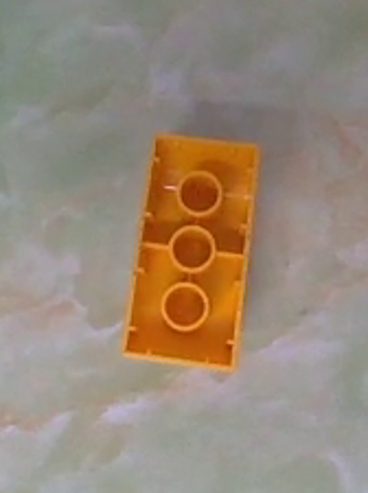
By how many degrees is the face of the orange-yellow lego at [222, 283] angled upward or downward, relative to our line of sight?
7° upward
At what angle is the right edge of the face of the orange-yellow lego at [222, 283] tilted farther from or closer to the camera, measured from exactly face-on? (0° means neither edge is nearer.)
0°
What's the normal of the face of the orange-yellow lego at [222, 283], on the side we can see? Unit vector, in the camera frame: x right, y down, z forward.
[-0.04, -0.17, -0.98]
